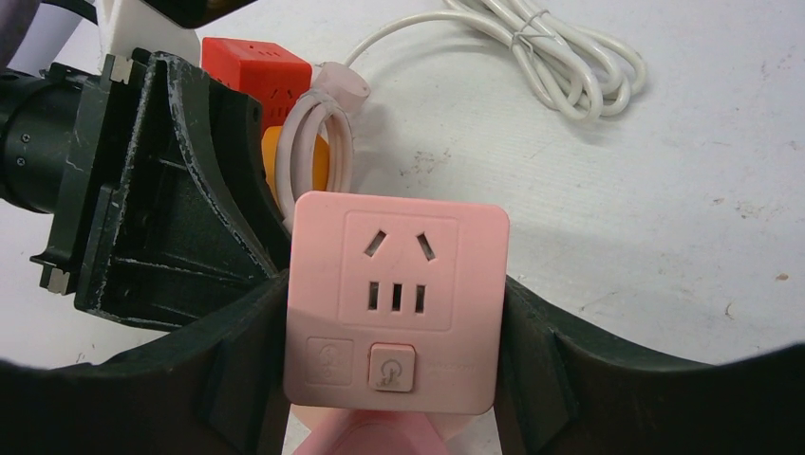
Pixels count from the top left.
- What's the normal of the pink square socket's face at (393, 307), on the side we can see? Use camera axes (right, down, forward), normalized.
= x=0.04, y=-0.04, z=-1.00
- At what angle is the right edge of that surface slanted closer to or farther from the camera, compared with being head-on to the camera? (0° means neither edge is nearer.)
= farther by 1°
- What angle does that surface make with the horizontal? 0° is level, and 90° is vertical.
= 29°
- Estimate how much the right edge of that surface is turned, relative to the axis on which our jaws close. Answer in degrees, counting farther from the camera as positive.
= 1
